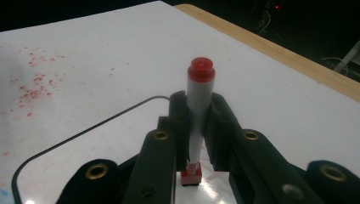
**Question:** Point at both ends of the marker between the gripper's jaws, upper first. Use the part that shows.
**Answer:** 202,57 and 192,186

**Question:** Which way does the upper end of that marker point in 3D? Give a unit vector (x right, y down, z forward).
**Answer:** x=0.00, y=-0.80, z=-0.60

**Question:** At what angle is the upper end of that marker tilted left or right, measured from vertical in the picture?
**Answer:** right by 4°

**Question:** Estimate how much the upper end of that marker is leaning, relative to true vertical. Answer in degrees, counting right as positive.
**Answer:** -7

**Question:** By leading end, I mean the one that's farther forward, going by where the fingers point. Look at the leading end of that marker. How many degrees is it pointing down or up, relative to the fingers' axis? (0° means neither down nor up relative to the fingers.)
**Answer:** down by 71°

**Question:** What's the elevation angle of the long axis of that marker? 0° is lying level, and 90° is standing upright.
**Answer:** 80°

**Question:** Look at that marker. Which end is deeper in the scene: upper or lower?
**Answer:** lower

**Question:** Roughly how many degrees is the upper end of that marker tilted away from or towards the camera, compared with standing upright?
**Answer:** away by 8°

